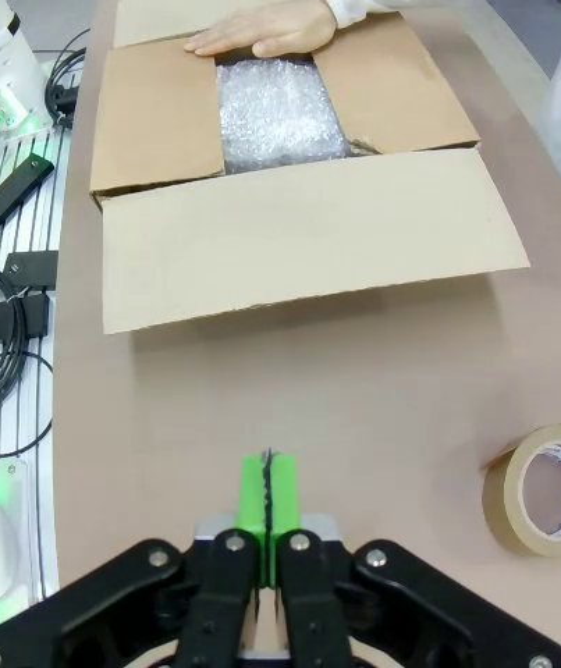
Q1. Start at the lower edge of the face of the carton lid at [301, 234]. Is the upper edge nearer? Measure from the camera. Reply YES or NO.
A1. NO

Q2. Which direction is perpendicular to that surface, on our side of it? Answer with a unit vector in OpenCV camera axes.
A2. [-0.04, -0.38, -0.92]

